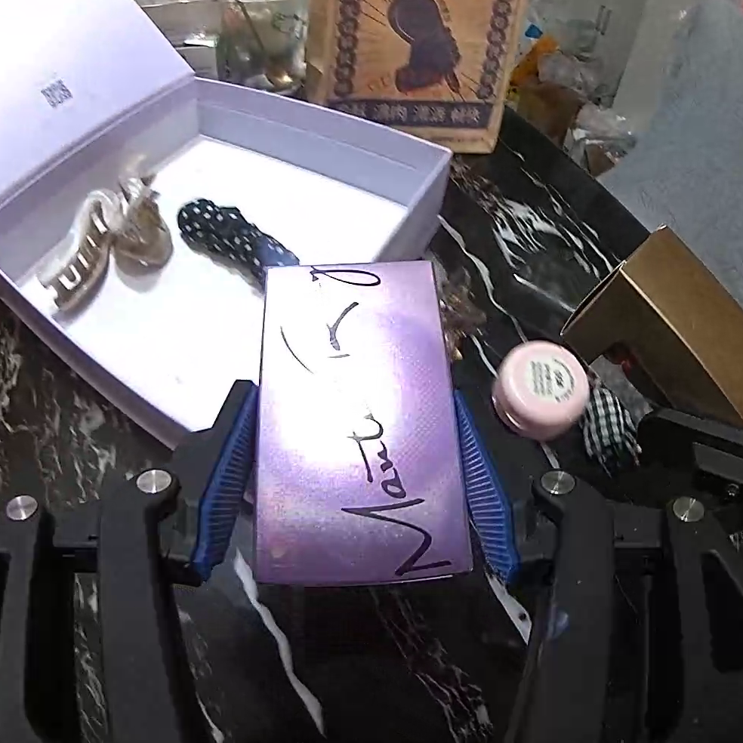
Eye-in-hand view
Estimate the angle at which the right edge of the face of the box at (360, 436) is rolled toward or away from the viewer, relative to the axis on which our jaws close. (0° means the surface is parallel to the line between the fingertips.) 0 deg.
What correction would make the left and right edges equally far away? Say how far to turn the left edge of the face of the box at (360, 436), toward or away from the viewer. Turn it away from the viewer by 2 deg.
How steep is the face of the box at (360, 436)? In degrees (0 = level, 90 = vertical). 7 deg.
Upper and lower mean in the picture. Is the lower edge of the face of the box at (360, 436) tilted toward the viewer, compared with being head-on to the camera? Yes.
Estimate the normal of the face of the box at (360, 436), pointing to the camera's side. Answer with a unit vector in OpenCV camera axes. x=0.06, y=-0.39, z=-0.92
